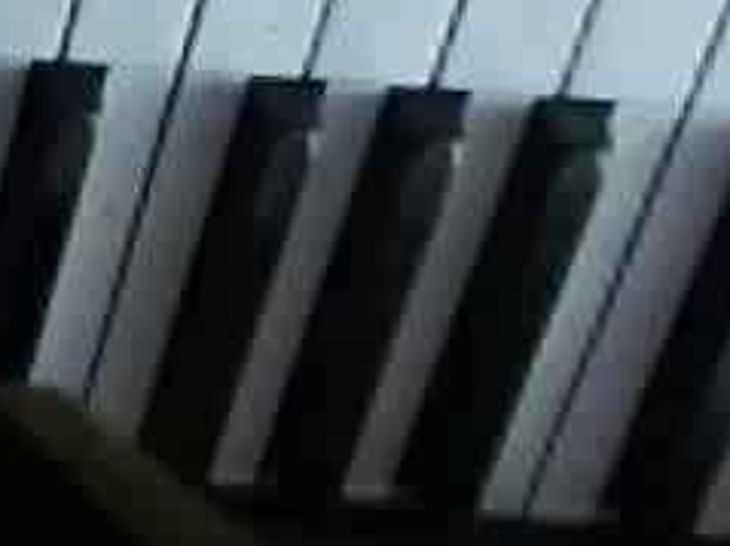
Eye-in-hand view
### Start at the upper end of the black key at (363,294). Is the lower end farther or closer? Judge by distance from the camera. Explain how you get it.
Ends: lower (290,495); upper (438,88)
Axis, upper to lower (right, down, forward): x=-0.26, y=0.86, z=0.43
Result: farther

